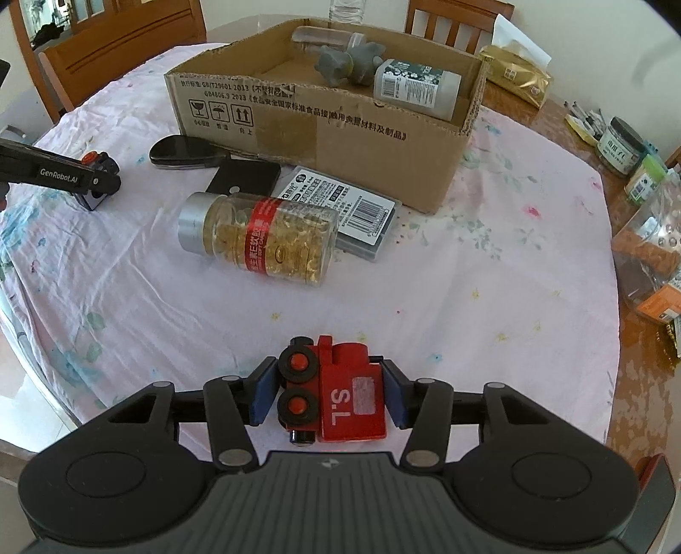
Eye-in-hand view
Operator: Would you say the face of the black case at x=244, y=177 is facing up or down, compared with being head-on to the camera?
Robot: Up
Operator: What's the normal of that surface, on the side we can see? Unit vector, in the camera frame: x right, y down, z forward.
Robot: (0.07, -0.51, -0.86)
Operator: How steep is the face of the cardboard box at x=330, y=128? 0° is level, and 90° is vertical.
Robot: 89°
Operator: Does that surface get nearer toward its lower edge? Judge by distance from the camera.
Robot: No
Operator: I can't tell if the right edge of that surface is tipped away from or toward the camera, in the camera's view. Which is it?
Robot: Toward the camera
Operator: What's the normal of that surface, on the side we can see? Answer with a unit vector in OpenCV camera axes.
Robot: (-0.41, 0.76, -0.51)
